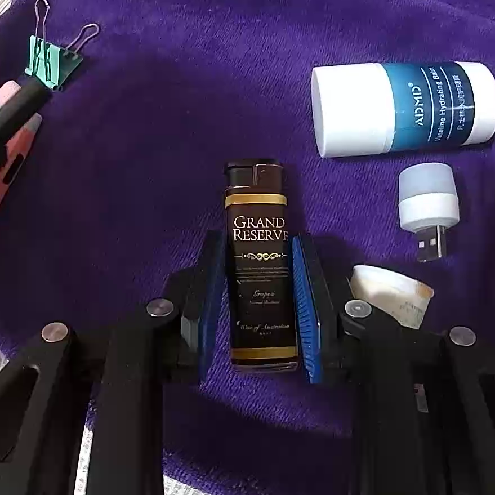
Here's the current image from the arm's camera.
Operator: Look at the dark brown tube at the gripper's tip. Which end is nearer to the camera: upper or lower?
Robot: The lower end.
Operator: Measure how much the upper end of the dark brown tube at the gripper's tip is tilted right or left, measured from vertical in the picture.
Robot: 5 degrees left.
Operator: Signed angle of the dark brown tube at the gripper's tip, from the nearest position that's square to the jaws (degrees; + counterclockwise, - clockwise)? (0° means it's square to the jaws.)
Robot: 6
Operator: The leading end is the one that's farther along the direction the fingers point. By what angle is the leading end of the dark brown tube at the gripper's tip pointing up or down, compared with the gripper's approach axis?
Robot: 49 degrees up.
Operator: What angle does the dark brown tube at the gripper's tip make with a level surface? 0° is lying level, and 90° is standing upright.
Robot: 1 degree.
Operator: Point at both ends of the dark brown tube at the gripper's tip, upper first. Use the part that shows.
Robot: (251, 160) and (269, 371)
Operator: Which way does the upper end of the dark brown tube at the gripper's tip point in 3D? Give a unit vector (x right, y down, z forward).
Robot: [-0.07, -0.98, 0.19]
